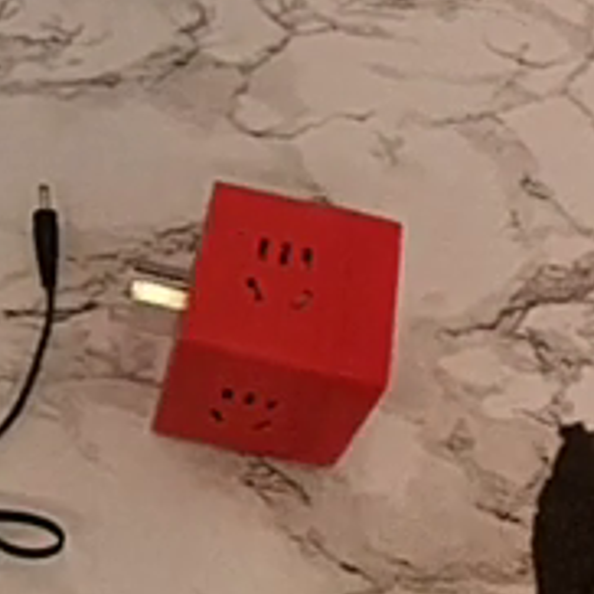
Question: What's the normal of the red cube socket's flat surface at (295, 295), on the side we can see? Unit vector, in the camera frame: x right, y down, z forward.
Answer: (0.23, -0.51, -0.83)

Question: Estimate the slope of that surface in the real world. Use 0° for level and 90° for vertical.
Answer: 1°

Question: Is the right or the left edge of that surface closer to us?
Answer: Left

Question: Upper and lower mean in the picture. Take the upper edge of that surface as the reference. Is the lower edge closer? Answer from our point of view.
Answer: Yes

